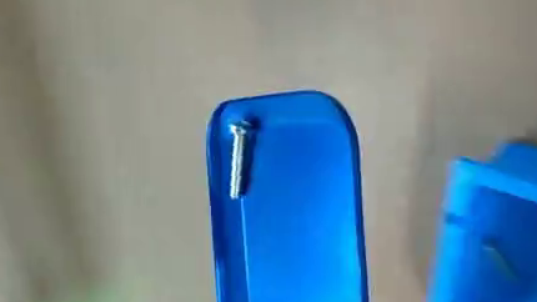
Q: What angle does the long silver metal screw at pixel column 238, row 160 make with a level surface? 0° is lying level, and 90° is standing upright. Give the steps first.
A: Ends: upper column 240, row 121; lower column 235, row 199
Axis, lower to upper (right, down, forward): (0.08, -0.94, -0.33)
Up: (-0.65, 0.31, -0.69)
Result: 7°.
